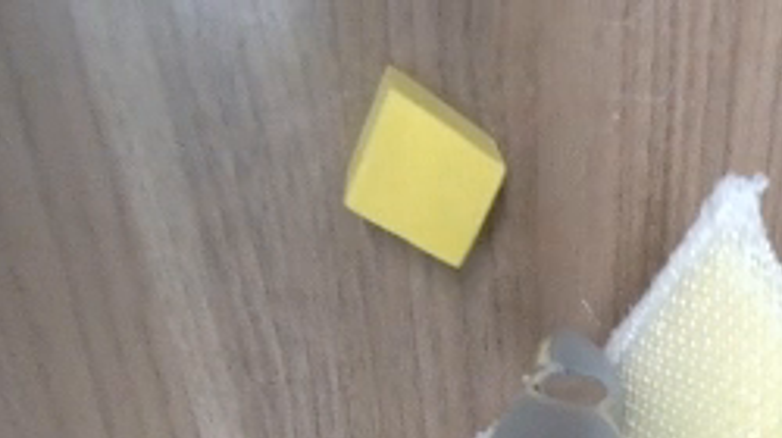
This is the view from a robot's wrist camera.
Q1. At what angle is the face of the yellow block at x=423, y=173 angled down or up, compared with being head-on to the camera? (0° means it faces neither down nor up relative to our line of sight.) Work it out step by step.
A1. Normal (right, down, forward): x=-0.07, y=0.27, z=-0.96
Result: 13 degrees down

